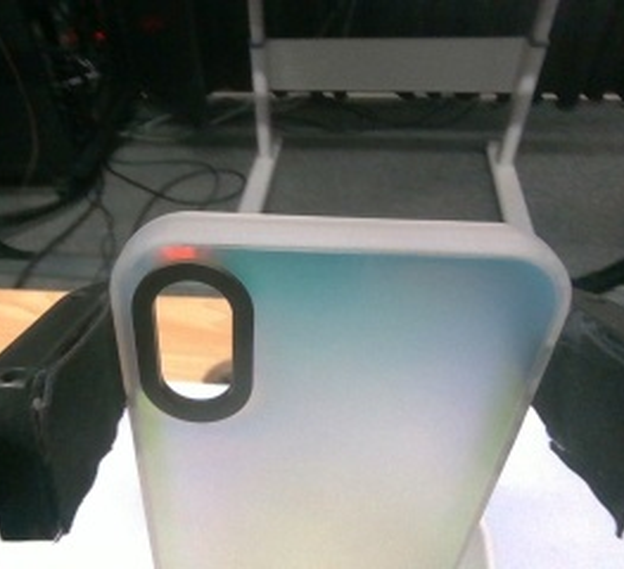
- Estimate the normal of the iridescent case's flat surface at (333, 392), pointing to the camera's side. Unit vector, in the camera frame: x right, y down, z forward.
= [0.07, 0.49, -0.87]
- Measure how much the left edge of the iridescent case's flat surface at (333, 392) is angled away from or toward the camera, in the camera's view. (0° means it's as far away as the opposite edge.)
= Toward the camera by 7 deg.
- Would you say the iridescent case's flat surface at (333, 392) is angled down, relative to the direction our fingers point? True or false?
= True.
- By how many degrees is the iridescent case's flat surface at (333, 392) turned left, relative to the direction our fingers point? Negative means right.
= 0
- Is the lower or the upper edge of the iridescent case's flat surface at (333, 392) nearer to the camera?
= The upper edge.
